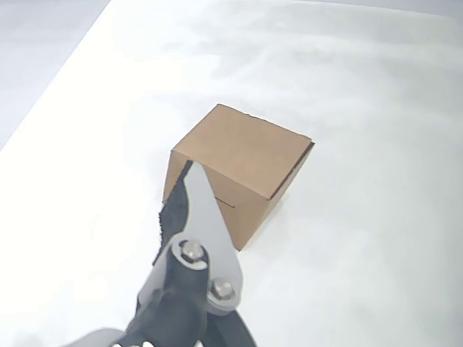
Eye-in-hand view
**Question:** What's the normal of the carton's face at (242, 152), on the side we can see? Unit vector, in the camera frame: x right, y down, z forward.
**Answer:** (0.20, -0.65, -0.74)

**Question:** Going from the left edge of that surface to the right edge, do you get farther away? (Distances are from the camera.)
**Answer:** Yes

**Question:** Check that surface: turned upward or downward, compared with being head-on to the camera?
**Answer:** Up

